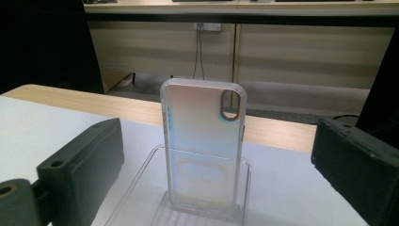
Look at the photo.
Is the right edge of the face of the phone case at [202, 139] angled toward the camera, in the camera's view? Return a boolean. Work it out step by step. Normal (right, down, forward): [-0.23, 0.49, -0.84]
Result: true
